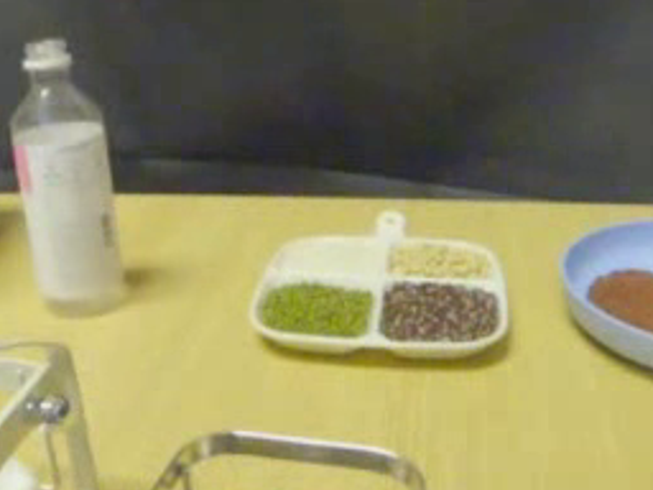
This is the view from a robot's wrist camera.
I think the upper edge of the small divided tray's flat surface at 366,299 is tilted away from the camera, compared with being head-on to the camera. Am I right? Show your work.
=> Normal (right, down, forward): x=-0.07, y=-0.89, z=-0.45
Result: yes
